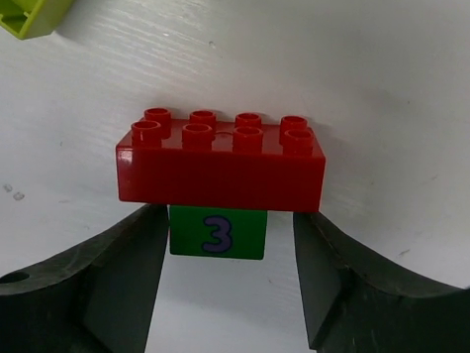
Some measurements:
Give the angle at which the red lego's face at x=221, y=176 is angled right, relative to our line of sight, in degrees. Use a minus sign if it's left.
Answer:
-5
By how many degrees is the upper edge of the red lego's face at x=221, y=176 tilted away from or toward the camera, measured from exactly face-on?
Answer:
24 degrees toward the camera.
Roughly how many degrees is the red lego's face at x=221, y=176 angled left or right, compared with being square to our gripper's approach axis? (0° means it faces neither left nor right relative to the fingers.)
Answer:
1 degree left.
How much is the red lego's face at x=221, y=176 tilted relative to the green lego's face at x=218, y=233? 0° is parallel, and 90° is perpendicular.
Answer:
1 degree.
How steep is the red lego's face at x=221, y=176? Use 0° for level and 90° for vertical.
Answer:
1 degree.
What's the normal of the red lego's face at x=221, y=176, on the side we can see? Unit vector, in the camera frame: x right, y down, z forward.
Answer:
(-0.04, 0.41, -0.91)
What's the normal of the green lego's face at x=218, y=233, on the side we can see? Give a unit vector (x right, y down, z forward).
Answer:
(-0.04, 0.43, -0.90)
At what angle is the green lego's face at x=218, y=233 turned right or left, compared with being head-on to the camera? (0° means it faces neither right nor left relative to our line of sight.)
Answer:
5 degrees left.
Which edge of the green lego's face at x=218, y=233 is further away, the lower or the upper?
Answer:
The lower edge.
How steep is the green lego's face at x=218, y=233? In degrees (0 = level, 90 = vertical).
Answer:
0 degrees.
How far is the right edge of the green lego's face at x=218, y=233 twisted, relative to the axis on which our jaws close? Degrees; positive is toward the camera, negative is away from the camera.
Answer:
1
